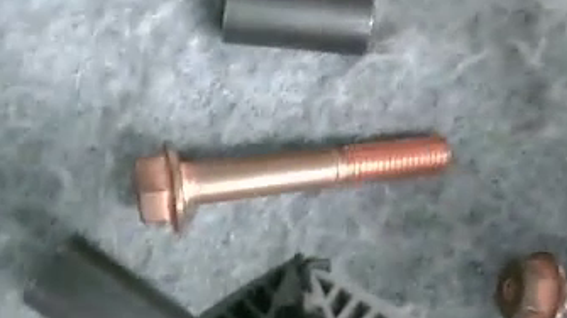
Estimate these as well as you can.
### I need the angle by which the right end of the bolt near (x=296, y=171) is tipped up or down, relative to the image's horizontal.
8° up

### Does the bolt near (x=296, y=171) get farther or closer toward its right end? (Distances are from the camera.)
farther

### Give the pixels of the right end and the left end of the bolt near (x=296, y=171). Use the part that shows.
(x=450, y=149) and (x=136, y=193)

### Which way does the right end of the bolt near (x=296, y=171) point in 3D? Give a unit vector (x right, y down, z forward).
x=0.98, y=-0.13, z=0.18

